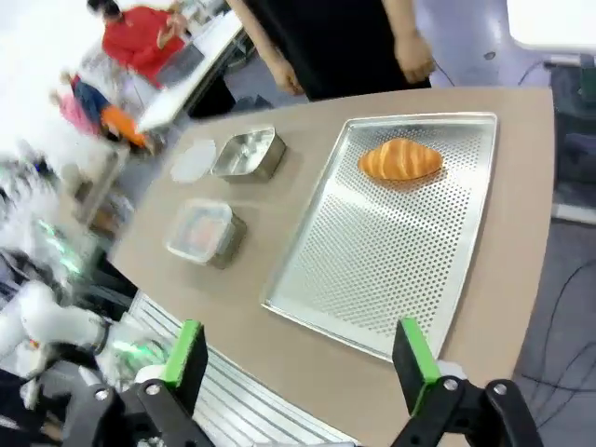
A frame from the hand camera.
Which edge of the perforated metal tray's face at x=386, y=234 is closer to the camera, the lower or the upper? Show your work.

Normal (right, down, forward): [-0.56, -0.47, -0.68]
Result: Lower

